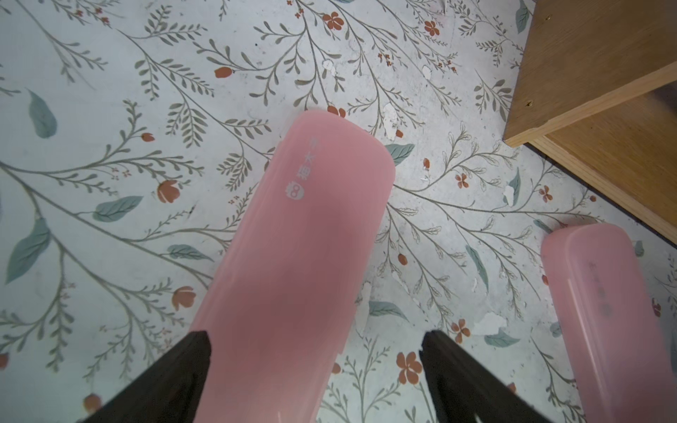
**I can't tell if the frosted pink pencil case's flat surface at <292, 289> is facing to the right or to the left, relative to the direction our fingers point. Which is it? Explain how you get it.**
Normal (right, down, forward): (0.34, -0.15, -0.93)
Fingers: (-0.06, -0.46, 0.89)
Result: right

